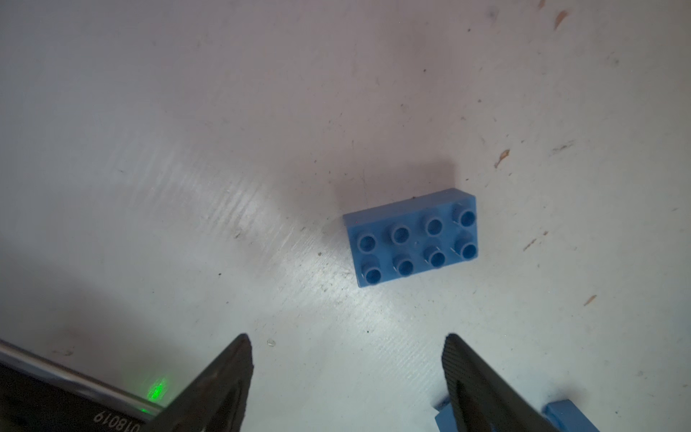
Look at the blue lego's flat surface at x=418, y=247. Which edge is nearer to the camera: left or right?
the left edge
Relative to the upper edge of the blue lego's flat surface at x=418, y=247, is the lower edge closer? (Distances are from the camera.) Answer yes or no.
no
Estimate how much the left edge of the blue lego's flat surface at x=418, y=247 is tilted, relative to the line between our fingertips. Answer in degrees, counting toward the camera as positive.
6
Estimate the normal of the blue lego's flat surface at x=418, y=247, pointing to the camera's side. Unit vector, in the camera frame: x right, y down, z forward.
[0.10, 0.22, -0.97]
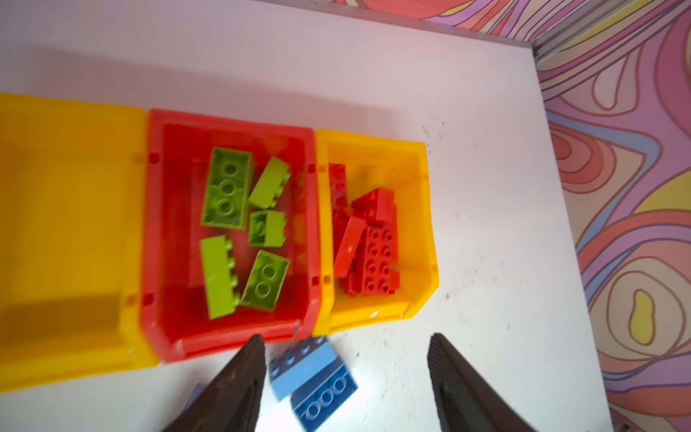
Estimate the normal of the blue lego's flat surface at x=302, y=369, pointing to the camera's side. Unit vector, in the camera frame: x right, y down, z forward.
[0.37, -0.06, -0.93]
